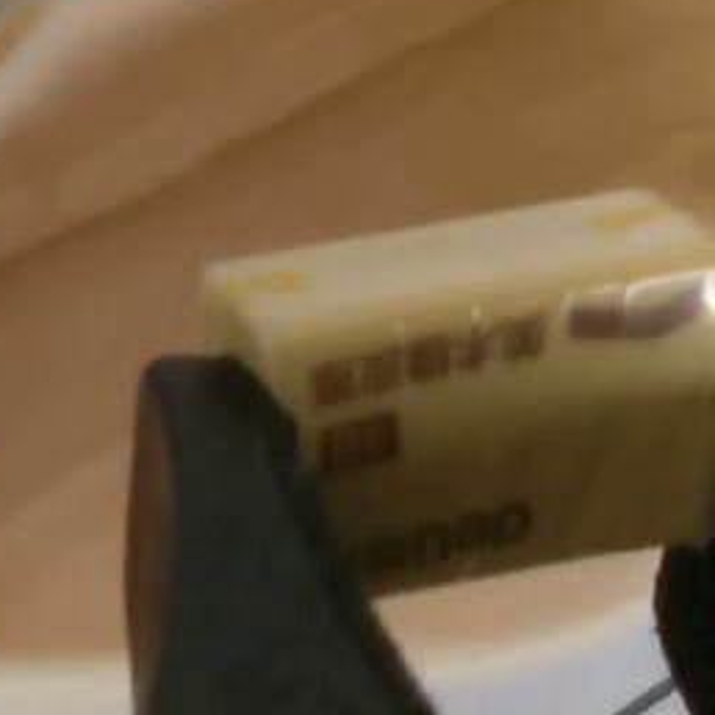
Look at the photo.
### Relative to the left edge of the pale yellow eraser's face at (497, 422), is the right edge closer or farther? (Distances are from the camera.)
farther

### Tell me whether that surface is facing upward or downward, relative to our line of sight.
down

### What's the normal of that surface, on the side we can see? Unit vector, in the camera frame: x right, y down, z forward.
[0.36, 0.34, -0.87]

